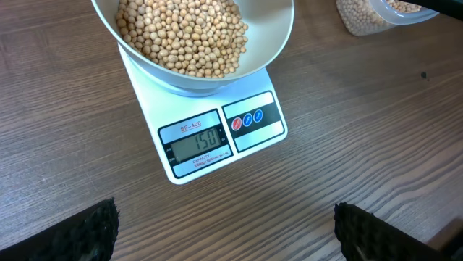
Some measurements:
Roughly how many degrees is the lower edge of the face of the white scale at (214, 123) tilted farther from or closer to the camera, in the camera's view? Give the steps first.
Normal (right, down, forward): (0.34, -0.06, -0.94)
Result: closer to the camera by 5 degrees
